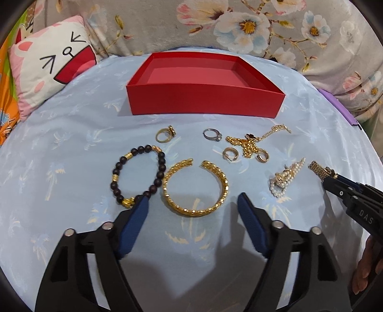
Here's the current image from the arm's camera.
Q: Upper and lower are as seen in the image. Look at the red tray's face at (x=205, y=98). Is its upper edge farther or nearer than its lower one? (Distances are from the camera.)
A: nearer
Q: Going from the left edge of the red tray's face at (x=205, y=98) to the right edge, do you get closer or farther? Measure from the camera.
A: farther
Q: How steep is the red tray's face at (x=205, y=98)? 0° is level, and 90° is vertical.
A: 90°
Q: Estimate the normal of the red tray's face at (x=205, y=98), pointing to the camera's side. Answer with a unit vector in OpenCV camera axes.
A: x=0.08, y=0.78, z=-0.62
